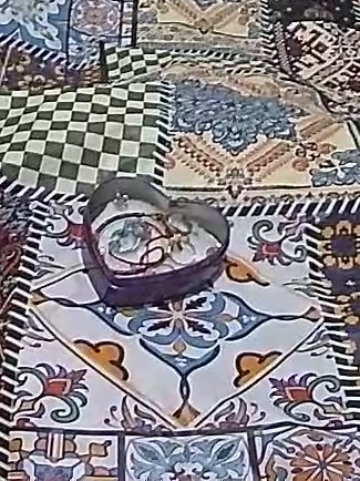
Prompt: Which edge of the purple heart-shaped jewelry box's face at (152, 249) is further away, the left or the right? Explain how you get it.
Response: Normal (right, down, forward): (0.15, -0.63, -0.76)
Result: the right edge

